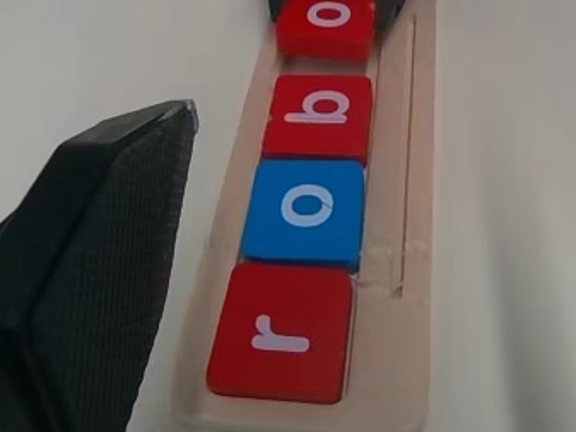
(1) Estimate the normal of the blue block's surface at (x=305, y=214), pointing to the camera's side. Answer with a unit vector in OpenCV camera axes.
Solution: (-0.15, -0.52, -0.84)
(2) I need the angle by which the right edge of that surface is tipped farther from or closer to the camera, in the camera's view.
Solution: 9° closer
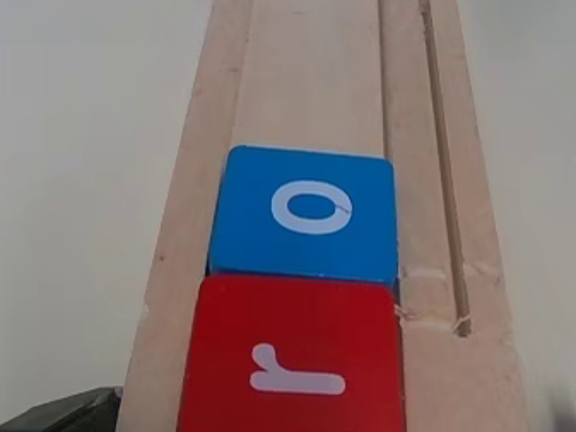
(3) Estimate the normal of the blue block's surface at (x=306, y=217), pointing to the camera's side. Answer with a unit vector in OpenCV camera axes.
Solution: (0.05, -0.73, -0.69)
